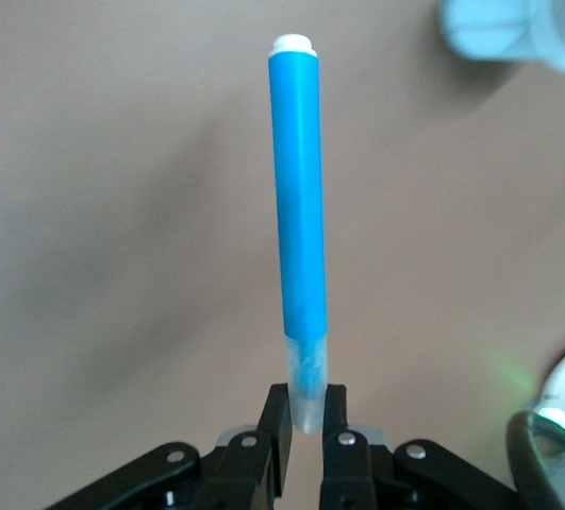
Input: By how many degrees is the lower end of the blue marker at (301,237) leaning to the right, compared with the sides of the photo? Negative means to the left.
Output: 3
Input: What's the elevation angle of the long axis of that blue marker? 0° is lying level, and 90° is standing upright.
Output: 10°
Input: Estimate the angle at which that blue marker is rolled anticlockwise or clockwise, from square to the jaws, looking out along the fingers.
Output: 1° anticlockwise
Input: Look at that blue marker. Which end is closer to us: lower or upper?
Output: upper
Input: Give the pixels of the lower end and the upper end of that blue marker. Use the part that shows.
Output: (311,432) and (291,34)
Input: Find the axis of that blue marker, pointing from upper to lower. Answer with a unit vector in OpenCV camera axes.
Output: x=0.06, y=0.96, z=0.27
